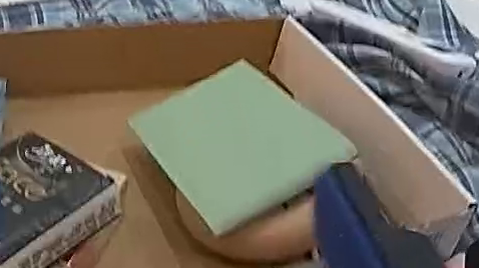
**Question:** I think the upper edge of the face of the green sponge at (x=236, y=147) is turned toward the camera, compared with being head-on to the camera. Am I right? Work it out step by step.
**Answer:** Normal (right, down, forward): [-0.21, -0.74, -0.64]
Result: no

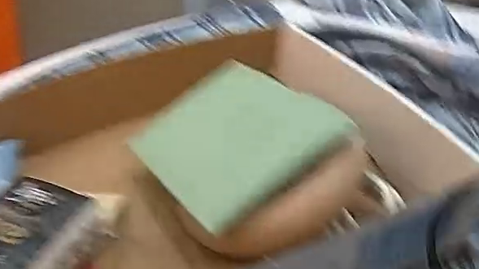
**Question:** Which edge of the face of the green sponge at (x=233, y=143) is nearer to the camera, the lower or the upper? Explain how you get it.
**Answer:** Normal (right, down, forward): [-0.39, -0.73, -0.56]
Result: lower

